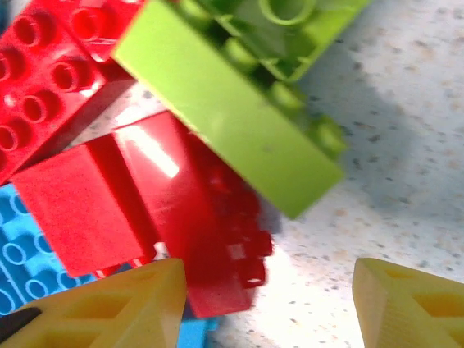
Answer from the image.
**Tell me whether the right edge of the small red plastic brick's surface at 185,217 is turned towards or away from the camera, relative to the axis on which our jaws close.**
towards the camera

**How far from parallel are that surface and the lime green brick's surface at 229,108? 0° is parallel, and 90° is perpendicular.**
1 deg

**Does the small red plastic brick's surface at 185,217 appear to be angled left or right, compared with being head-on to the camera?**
left

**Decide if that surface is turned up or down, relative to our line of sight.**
down

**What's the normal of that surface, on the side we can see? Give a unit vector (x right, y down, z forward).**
x=-0.25, y=0.33, z=-0.91

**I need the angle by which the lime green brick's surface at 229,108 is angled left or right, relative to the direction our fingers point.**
left by 9 deg

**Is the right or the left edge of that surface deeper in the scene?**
the left edge

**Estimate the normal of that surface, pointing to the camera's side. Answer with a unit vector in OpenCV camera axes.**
x=-0.26, y=0.32, z=-0.91

